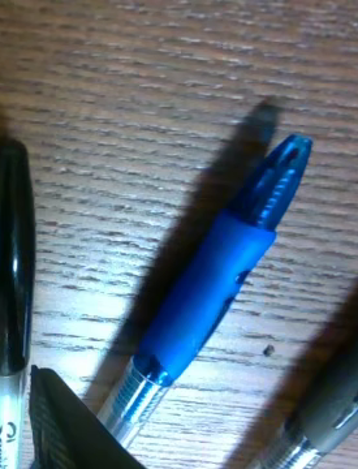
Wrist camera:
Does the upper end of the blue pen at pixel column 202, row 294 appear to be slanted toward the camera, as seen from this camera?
yes
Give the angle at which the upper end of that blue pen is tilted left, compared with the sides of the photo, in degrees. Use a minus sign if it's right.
-33
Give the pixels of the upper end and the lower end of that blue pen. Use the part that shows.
column 304, row 137 and column 109, row 434
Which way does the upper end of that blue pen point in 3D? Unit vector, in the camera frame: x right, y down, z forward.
[0.44, -0.85, -0.28]
